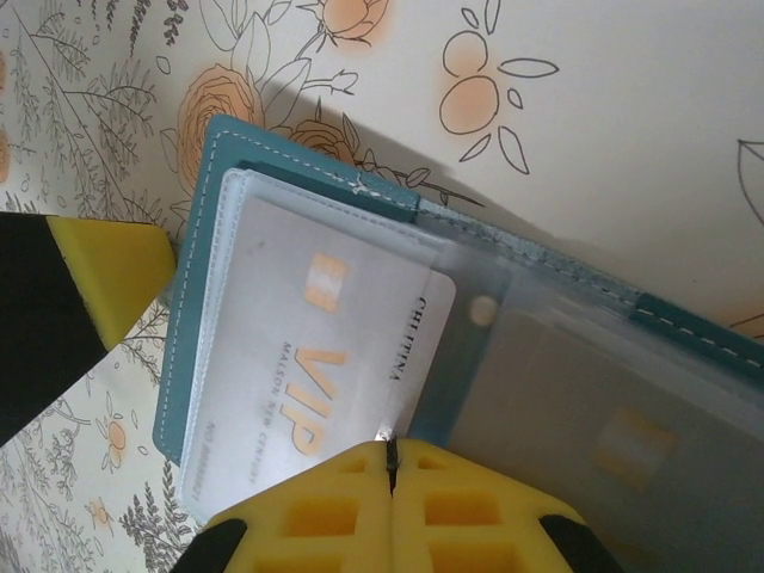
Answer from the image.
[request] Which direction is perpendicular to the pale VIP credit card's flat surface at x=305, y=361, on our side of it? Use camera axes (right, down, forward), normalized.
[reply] [-0.48, 0.11, -0.87]
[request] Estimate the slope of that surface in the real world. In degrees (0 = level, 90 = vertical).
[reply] 6 degrees
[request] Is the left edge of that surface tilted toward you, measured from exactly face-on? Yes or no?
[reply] no
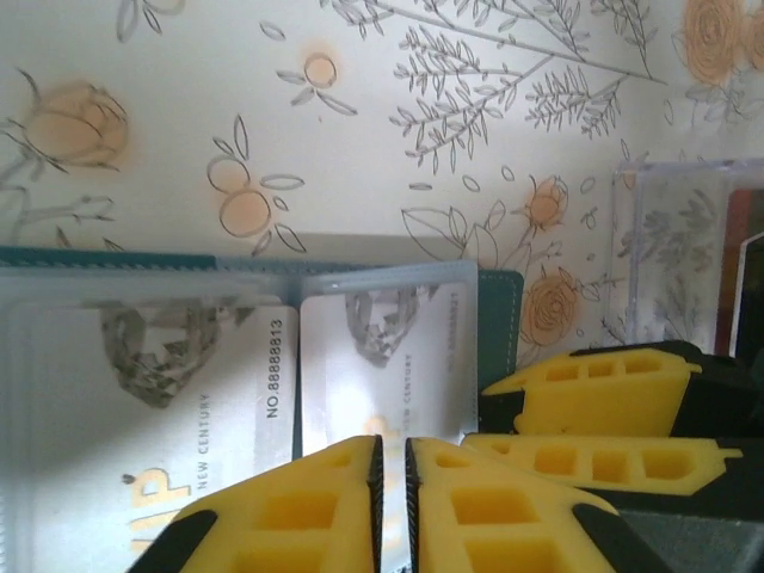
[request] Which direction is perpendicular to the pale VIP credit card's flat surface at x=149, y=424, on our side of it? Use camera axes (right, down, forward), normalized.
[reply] [0.48, 0.10, -0.87]
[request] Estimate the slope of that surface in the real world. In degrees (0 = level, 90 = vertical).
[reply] 3 degrees
